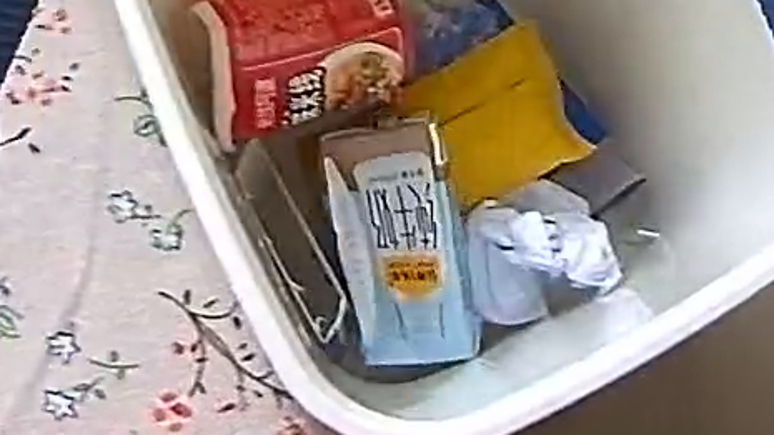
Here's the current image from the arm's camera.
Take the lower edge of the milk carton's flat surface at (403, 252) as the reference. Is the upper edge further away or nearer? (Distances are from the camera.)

nearer

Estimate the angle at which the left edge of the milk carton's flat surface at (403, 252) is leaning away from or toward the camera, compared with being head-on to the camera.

12° away

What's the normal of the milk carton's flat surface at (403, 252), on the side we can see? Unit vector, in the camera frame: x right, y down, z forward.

(-0.21, 0.30, -0.93)

